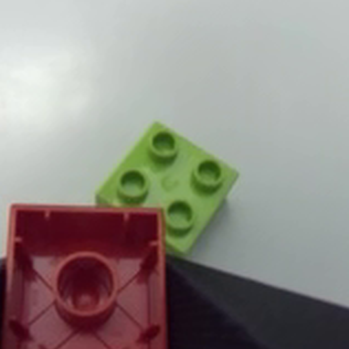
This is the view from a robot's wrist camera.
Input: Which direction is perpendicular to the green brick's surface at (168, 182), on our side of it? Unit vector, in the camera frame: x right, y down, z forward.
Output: x=0.12, y=-0.41, z=-0.90
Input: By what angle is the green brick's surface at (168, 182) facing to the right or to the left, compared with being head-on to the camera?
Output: To the right by 7 deg.
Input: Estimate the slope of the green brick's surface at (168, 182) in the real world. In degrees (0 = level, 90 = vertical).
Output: 2 deg.
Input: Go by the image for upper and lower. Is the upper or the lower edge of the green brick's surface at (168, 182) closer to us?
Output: The lower edge.
